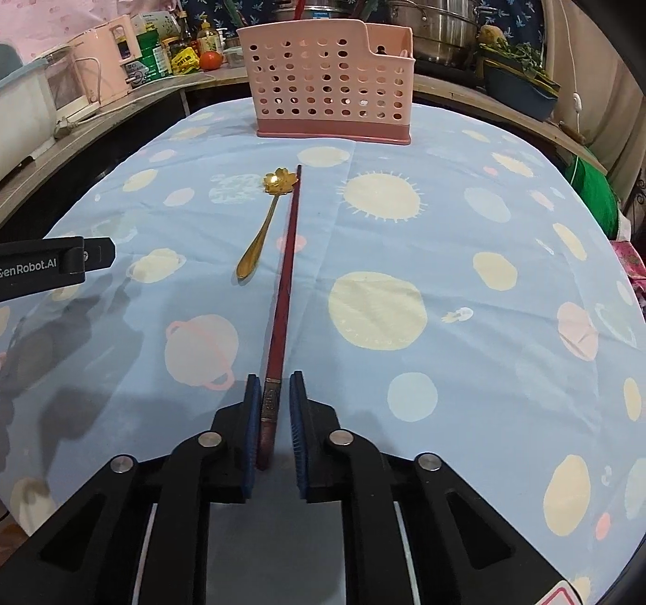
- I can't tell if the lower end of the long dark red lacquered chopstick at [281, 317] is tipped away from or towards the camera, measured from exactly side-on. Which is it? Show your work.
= Ends: lower [262, 470]; upper [299, 164]
Axis, upper to lower (right, down, forward): [-0.02, 0.80, -0.60]
Result: towards the camera
